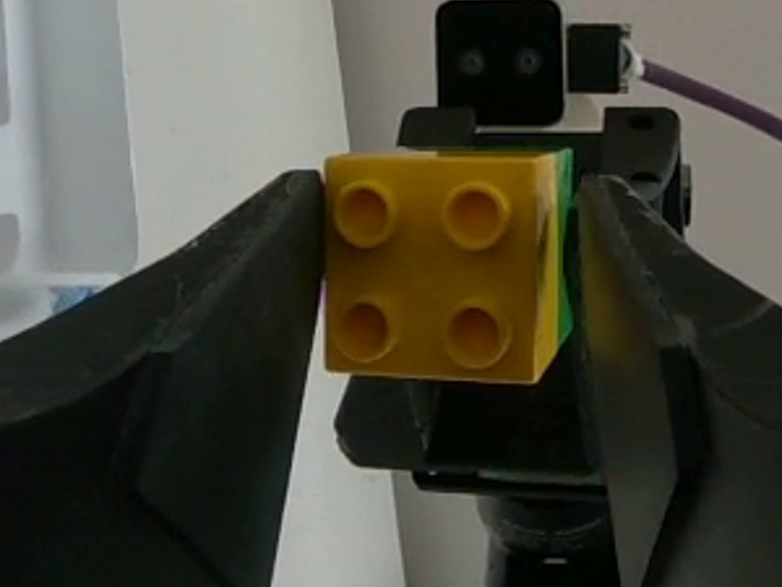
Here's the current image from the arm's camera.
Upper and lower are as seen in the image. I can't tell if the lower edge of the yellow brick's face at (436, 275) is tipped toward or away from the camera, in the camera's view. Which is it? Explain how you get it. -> Normal (right, down, forward): x=-0.20, y=0.20, z=-0.96
Result: away
